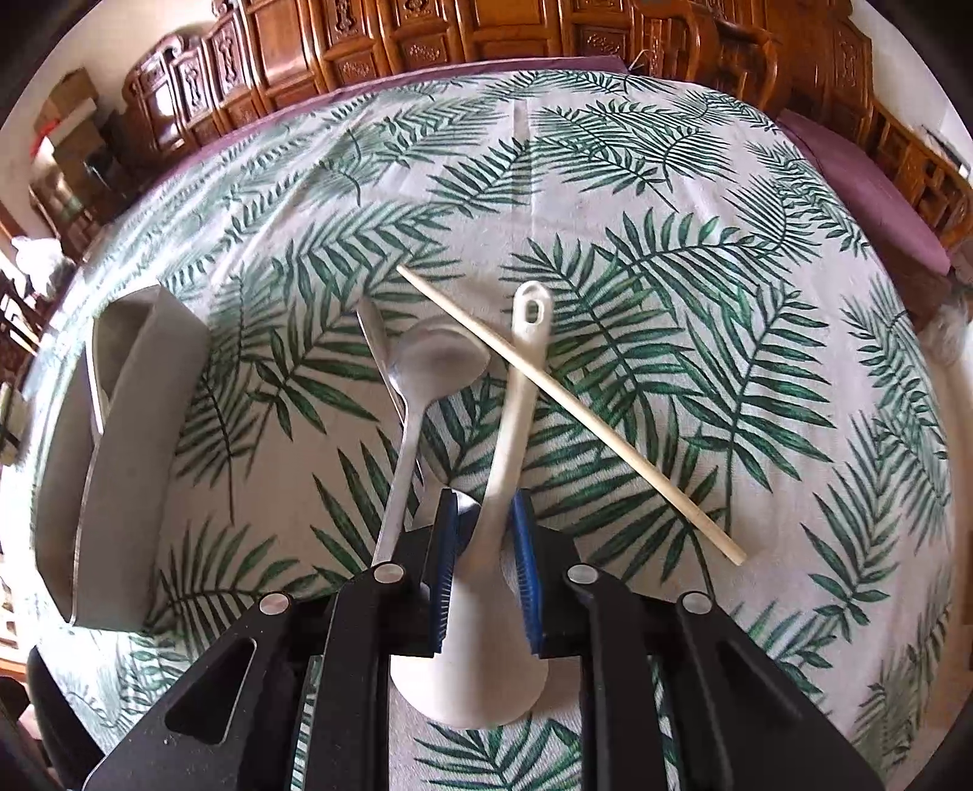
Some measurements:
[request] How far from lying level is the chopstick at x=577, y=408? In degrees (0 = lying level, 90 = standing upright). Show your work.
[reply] Ends: right x=744, y=561; left x=396, y=267
Axis, left to right (right, down, forward): [0.69, 0.62, -0.38]
Up: [-0.13, -0.43, -0.89]
Result: 1°
